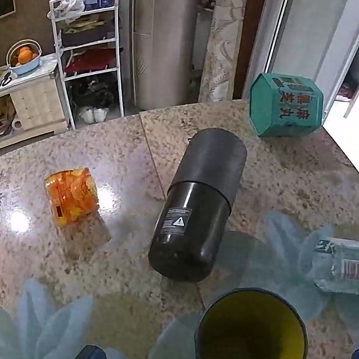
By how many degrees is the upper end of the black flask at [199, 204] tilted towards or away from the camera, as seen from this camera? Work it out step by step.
Ends: upper [223, 128]; lower [177, 281]
Axis, lower to upper (right, down, forward): x=0.28, y=-0.77, z=0.57
Result: 34° away

